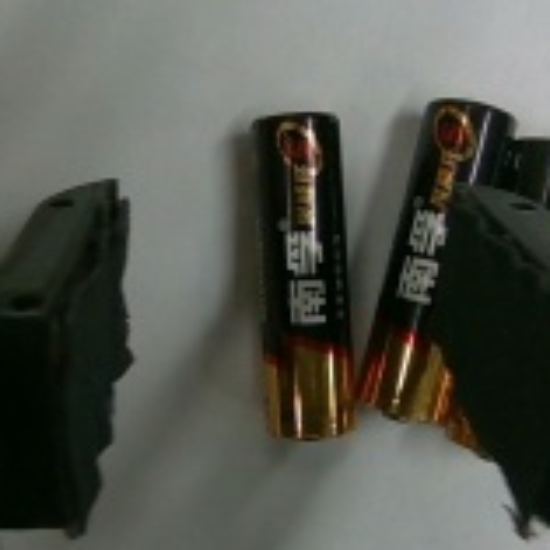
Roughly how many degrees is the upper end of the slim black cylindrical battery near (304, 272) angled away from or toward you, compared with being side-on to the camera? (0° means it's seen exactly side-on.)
5° toward me.
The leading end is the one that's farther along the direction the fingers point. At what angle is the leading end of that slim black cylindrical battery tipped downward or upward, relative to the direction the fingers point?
73° upward.
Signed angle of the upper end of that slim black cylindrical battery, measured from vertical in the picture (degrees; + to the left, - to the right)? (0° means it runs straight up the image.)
4
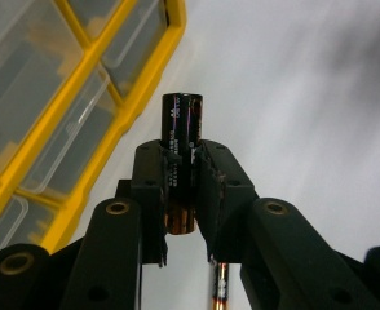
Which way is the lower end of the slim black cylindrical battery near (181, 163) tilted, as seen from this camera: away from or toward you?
Away from me.
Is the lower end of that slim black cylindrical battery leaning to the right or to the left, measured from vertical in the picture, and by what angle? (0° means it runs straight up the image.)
1° to the right.
